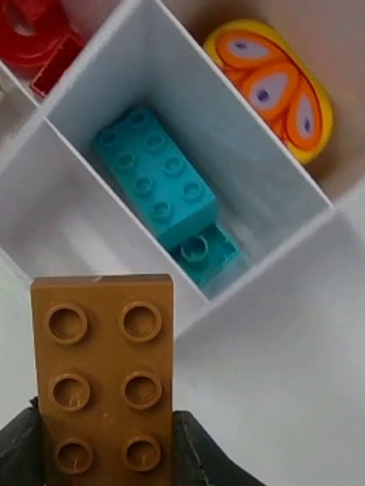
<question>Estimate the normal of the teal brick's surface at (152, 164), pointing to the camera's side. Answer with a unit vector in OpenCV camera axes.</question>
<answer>[-0.12, -0.38, -0.92]</answer>
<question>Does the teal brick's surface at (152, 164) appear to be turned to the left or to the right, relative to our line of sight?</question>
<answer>Left</answer>
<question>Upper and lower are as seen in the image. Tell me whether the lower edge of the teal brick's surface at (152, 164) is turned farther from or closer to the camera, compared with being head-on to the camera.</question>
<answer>Closer</answer>
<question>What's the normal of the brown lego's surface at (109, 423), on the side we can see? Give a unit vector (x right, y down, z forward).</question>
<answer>[0.11, 0.07, -0.99]</answer>
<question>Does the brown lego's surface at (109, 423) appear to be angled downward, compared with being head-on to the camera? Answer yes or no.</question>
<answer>Yes</answer>
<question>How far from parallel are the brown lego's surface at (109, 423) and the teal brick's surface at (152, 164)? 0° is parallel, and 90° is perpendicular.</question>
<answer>29°</answer>
